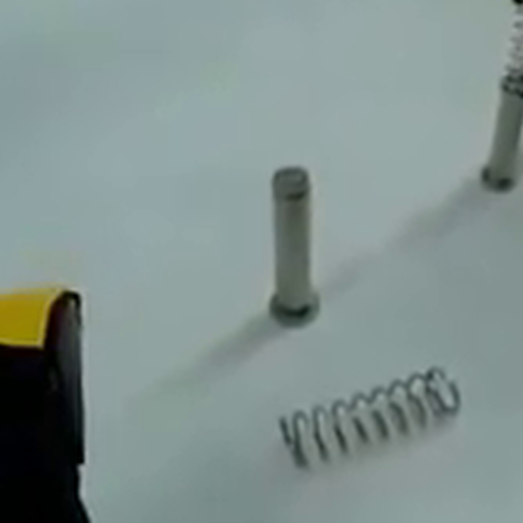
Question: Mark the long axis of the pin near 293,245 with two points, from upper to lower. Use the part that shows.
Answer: 292,167 and 295,324

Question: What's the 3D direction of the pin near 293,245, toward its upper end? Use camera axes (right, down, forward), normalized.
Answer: x=-0.03, y=-0.73, z=-0.68

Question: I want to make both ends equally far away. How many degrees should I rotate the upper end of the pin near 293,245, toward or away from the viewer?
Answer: turn it away from the viewer by 42°

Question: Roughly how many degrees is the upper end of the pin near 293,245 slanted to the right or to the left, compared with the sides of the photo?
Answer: to the left by 1°

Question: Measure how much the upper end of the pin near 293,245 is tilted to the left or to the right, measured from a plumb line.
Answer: to the right by 1°

